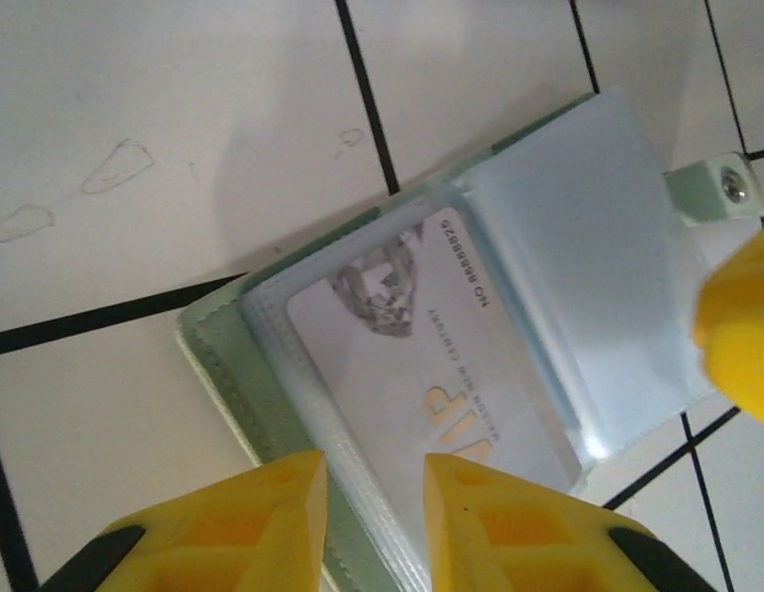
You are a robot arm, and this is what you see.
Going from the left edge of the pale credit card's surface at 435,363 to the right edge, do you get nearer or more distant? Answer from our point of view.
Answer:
more distant
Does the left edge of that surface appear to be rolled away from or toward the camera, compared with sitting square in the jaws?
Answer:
toward
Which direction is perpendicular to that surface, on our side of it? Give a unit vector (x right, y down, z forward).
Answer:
[0.51, -0.13, -0.85]
